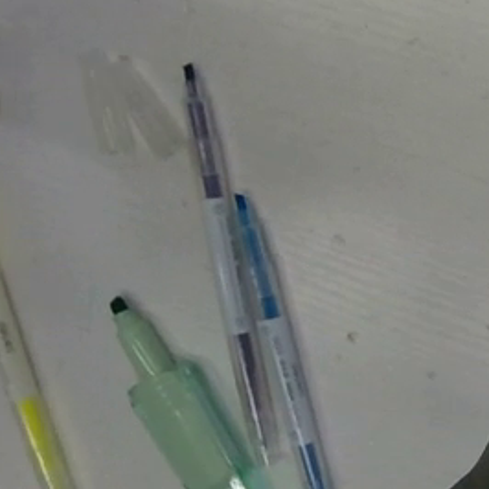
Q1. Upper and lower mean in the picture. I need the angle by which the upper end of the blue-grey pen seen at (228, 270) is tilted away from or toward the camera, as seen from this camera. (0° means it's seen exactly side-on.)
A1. Toward by 5 deg

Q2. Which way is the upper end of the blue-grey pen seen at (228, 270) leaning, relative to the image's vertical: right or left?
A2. Left

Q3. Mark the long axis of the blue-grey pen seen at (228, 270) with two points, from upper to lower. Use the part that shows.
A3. (192, 65) and (264, 463)

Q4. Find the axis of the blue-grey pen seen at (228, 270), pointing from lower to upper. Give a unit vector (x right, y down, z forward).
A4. [-0.14, -0.99, -0.06]

